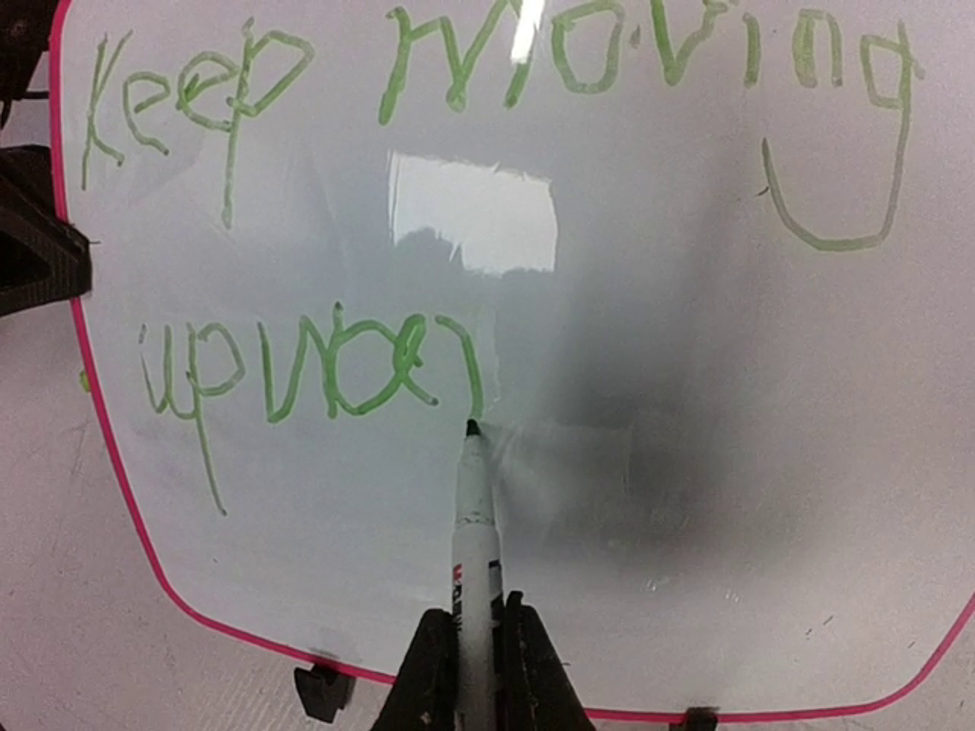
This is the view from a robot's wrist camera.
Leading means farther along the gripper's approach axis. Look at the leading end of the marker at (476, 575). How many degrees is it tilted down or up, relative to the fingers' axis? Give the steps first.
Ends: upper (471, 420); lower (482, 730)
Axis, lower to upper (right, down, forward): [-0.05, -0.48, 0.87]
Fingers: [-0.02, -0.44, 0.90]
Result: up by 3°

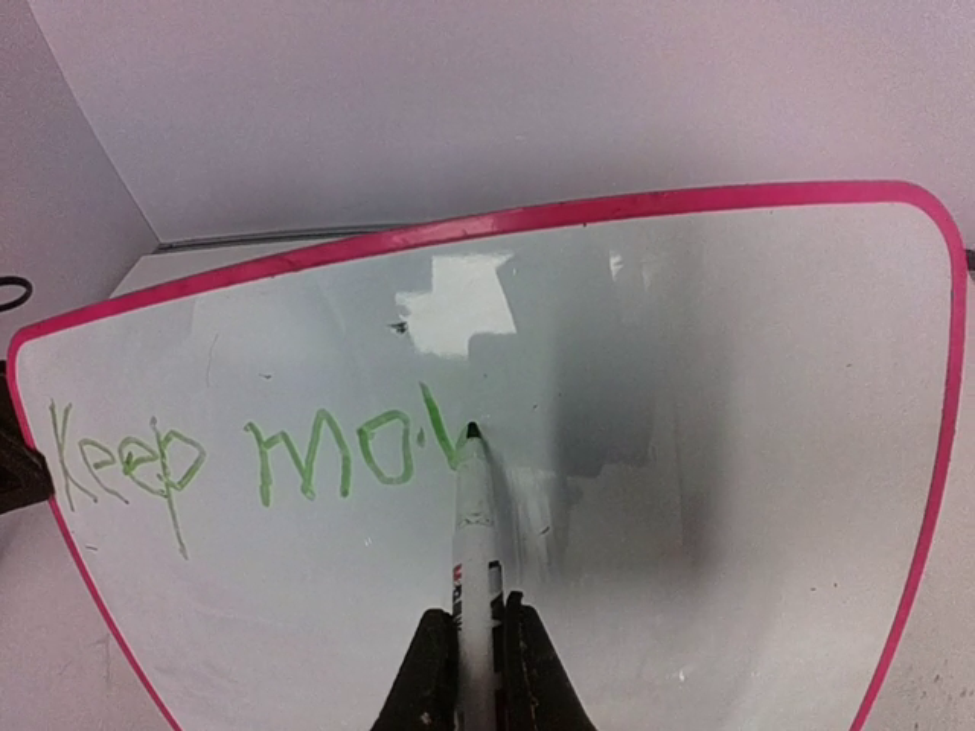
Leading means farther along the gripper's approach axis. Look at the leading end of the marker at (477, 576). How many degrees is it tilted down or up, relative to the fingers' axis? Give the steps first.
Ends: upper (474, 422); lower (481, 730)
Axis, lower to upper (right, down, forward): [-0.03, -0.37, 0.93]
Fingers: [-0.02, -0.44, 0.90]
Result: down by 5°

